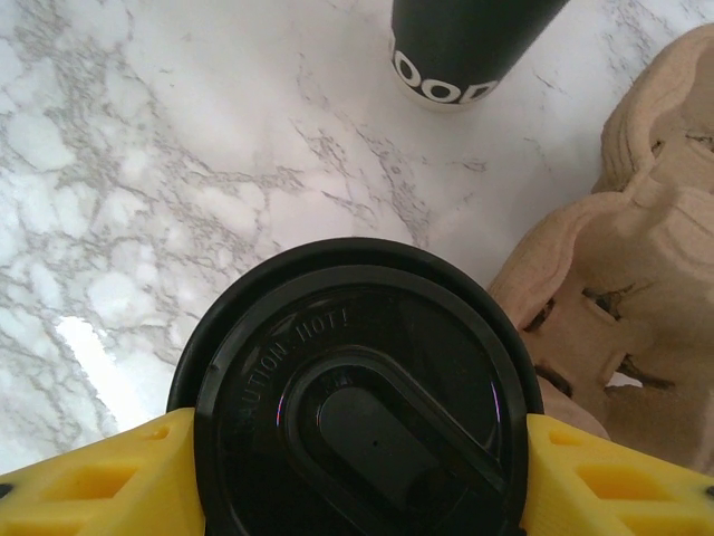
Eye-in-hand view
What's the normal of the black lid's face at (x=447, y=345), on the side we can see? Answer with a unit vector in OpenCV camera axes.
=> x=0.05, y=-0.26, z=-0.96
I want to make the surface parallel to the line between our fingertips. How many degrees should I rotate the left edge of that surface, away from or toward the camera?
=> Turn it away from the camera by 3 degrees
